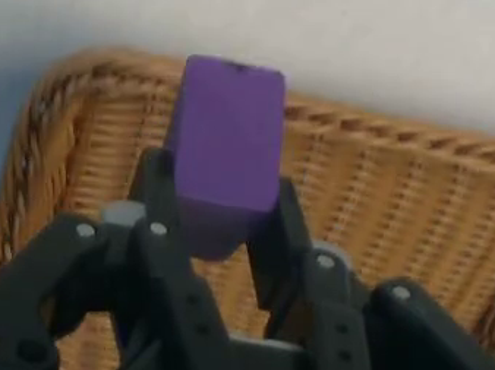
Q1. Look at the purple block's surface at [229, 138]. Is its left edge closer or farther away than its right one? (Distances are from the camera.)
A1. closer

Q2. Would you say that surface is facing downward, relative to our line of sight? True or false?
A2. false

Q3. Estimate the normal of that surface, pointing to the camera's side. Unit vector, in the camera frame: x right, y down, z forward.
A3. x=0.28, y=-0.51, z=-0.81

